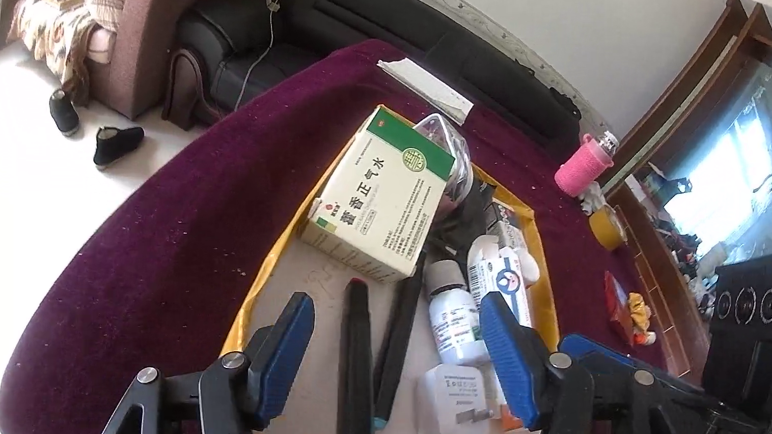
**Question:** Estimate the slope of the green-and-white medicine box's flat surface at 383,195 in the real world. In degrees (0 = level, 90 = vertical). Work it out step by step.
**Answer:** Normal (right, down, forward): x=0.39, y=-0.27, z=-0.88
Up: x=0.50, y=-0.60, z=-0.63
Result: 25 degrees

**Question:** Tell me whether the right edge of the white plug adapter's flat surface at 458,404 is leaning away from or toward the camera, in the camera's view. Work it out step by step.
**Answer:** Normal (right, down, forward): x=0.49, y=-0.64, z=-0.60
Result: Away from the camera

